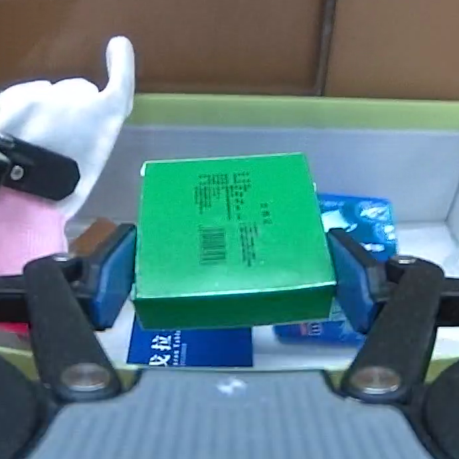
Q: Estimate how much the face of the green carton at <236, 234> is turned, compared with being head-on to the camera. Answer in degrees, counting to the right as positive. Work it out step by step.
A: Normal (right, down, forward): x=-0.07, y=-0.60, z=-0.80
Result: -4
